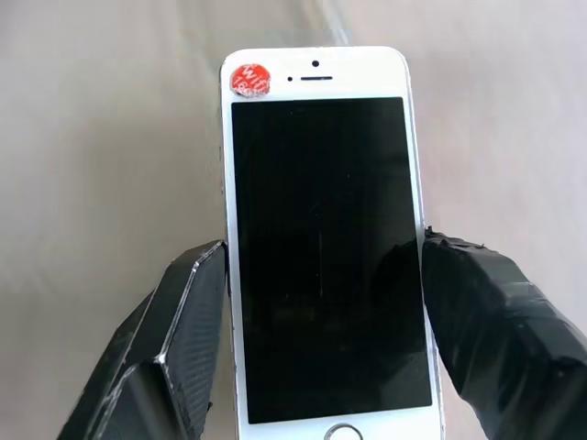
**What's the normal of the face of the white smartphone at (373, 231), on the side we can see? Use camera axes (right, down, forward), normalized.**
[0.08, -0.18, -0.98]

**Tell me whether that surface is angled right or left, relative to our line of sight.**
Right.

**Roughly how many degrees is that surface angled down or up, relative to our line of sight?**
9° up.

